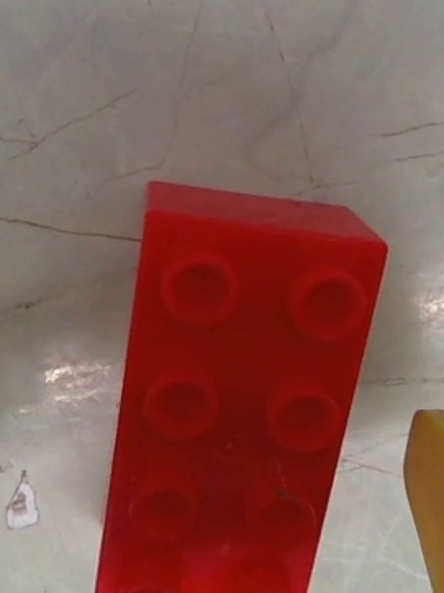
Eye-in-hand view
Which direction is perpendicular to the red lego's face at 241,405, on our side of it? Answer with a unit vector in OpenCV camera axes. [0.08, 0.36, -0.93]
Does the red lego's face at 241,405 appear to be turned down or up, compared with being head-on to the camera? down
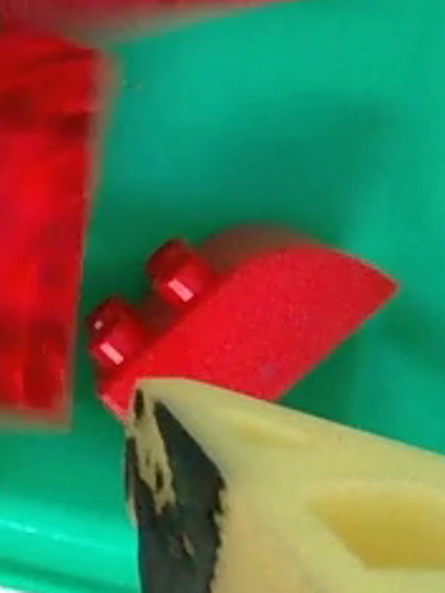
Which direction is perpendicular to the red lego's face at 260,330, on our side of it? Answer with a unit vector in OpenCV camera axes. [0.17, 0.16, -0.97]
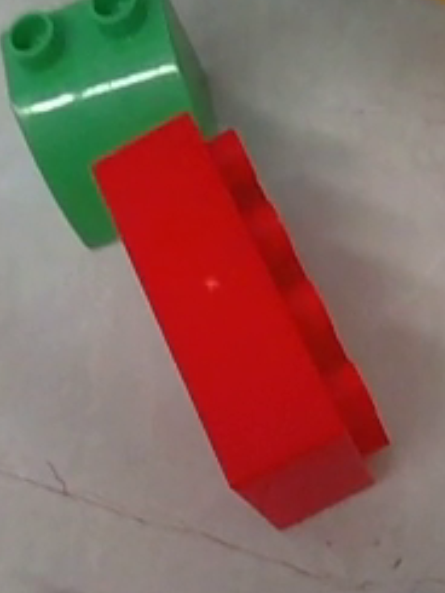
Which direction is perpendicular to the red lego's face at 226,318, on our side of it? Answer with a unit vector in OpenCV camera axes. [-0.29, -0.42, -0.86]
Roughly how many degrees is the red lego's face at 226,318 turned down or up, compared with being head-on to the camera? up by 25°
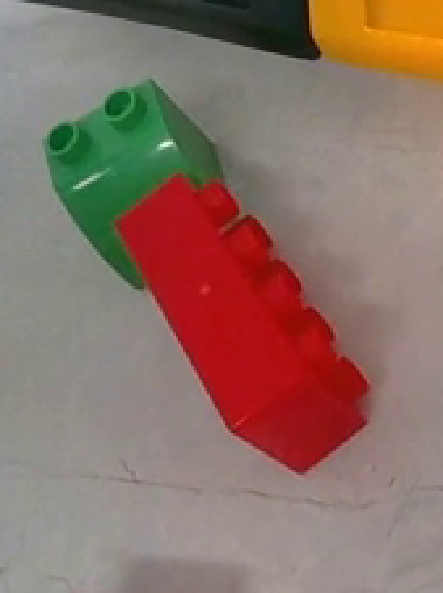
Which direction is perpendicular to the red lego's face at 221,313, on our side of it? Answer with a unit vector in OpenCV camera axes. [-0.50, -0.42, -0.76]
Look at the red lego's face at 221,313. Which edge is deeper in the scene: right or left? left
